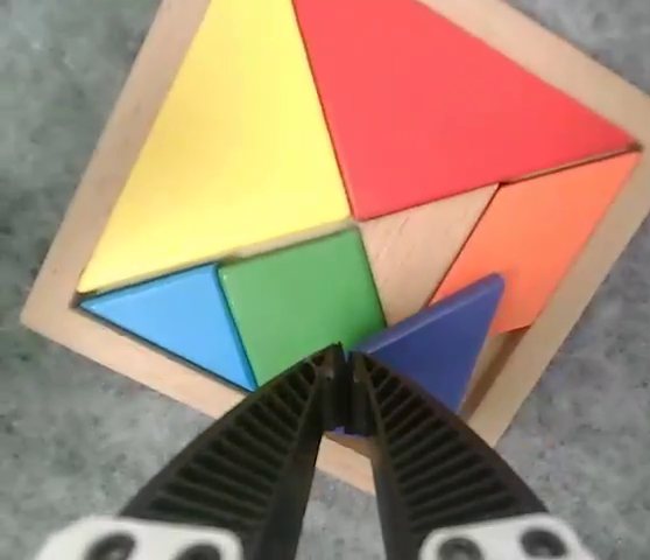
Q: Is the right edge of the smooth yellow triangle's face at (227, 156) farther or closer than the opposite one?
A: closer
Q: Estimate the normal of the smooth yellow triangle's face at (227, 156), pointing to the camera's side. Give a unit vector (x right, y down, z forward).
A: [-0.07, 0.20, -0.98]
